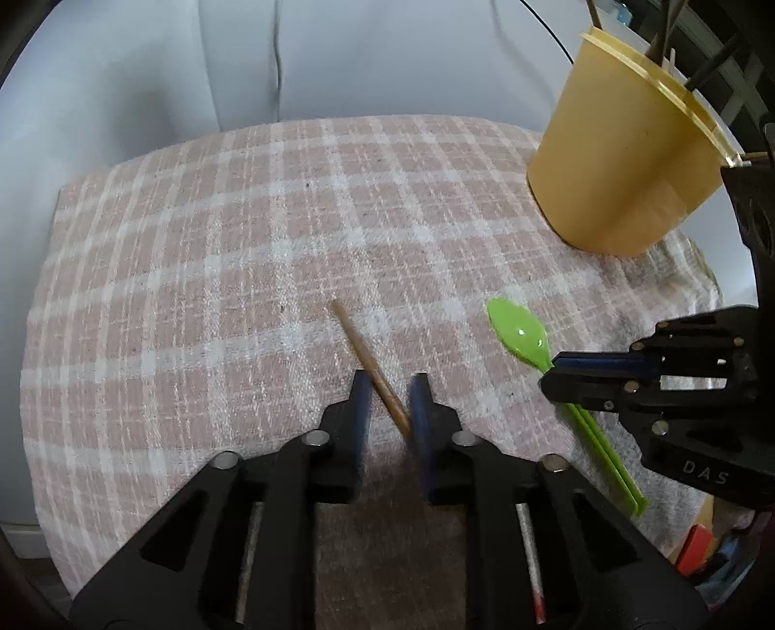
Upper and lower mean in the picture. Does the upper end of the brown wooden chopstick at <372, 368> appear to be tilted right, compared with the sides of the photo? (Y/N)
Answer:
N
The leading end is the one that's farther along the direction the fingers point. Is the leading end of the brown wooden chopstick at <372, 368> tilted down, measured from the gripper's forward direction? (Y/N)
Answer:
N
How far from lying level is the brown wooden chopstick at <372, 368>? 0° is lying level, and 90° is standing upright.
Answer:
2 deg.
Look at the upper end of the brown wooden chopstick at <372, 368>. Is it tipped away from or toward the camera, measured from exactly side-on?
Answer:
Away from the camera.
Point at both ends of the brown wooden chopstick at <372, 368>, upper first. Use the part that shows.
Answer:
<334, 300> and <412, 435>
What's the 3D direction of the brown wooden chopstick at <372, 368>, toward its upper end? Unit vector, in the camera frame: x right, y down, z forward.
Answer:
[-0.50, -0.80, 0.31]
